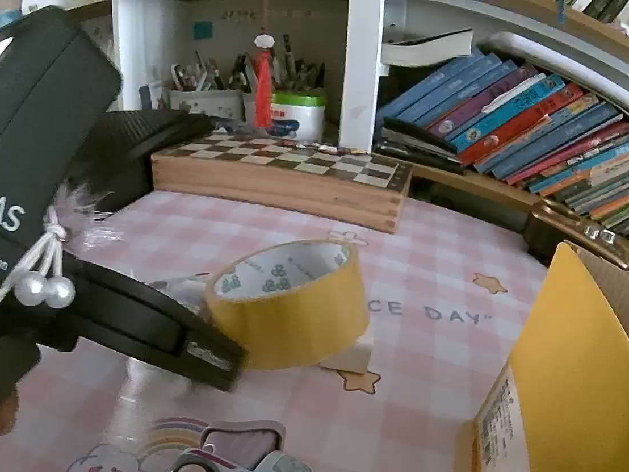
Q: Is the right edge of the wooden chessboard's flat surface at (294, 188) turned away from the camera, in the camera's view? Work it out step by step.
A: Normal (right, down, forward): x=-0.27, y=0.26, z=-0.93
Result: No
